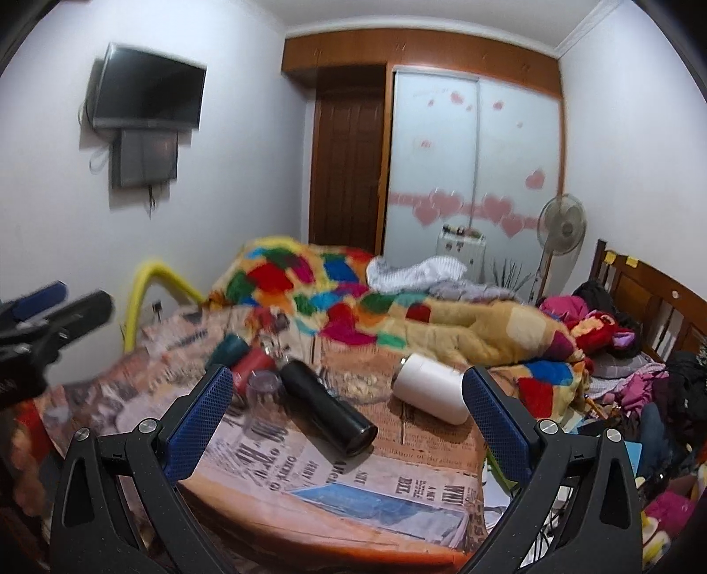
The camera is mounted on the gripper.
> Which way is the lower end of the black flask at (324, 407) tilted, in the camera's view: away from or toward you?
Toward
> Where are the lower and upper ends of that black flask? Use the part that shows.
(366, 449) and (283, 363)
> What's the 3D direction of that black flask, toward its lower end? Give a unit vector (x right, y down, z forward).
x=0.67, y=0.39, z=-0.64
